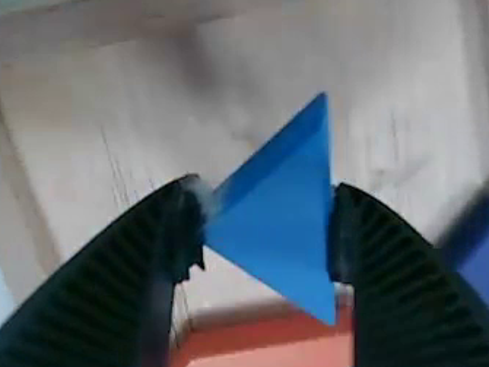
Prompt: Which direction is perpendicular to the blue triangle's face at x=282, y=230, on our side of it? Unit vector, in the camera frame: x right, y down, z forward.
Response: x=0.02, y=0.40, z=-0.92

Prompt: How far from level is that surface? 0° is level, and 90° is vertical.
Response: 5 deg

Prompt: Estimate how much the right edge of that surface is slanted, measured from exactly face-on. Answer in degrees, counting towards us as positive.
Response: -5

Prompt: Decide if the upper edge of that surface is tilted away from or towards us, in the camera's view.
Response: towards

